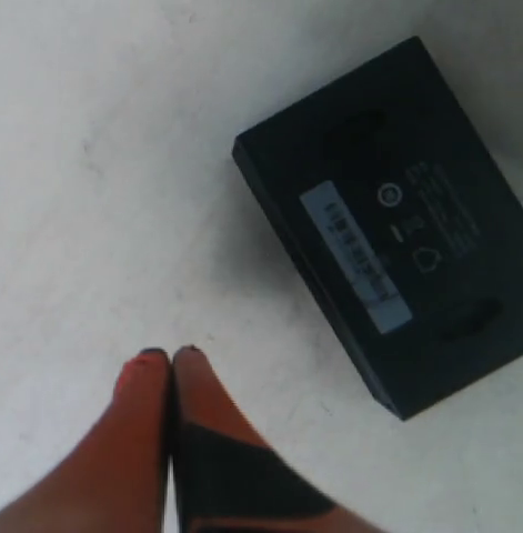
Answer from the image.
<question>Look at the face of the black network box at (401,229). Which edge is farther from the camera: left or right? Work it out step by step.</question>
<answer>Normal (right, down, forward): (0.11, -0.02, -0.99)
Result: Right.</answer>
